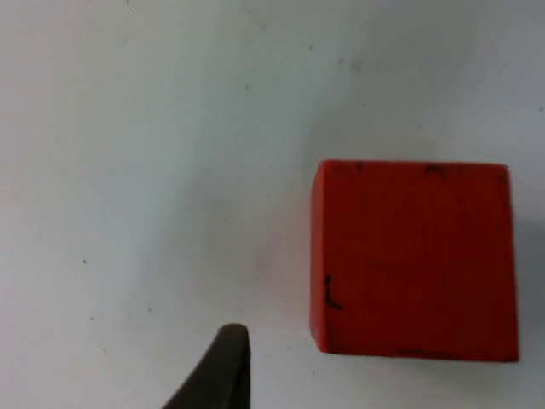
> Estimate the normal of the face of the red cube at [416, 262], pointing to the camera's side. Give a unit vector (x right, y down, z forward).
(-0.01, -0.18, -0.98)
